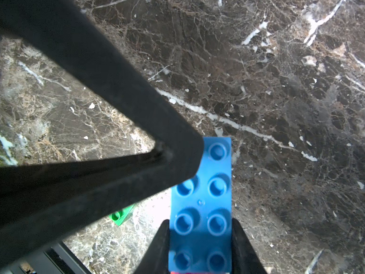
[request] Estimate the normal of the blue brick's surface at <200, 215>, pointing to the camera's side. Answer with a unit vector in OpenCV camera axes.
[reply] (-0.25, -0.09, -0.97)
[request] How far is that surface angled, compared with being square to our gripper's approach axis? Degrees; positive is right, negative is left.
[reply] -10
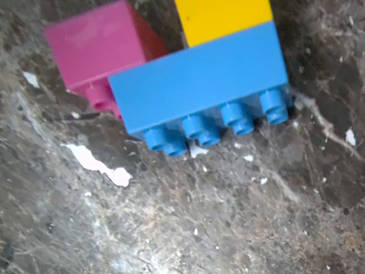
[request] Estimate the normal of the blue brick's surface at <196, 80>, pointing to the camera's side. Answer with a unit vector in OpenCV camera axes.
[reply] (-0.37, -0.15, -0.92)
